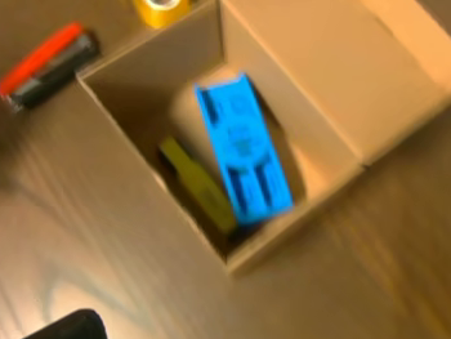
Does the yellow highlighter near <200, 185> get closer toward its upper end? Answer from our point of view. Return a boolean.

False

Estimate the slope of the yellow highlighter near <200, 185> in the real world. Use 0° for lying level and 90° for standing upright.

2°.

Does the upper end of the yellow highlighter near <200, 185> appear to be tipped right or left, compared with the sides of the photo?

Left.

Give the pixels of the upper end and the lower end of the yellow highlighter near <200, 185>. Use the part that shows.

<164, 140> and <235, 228>

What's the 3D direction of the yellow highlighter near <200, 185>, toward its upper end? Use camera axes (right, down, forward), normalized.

(-0.60, -0.74, 0.31)

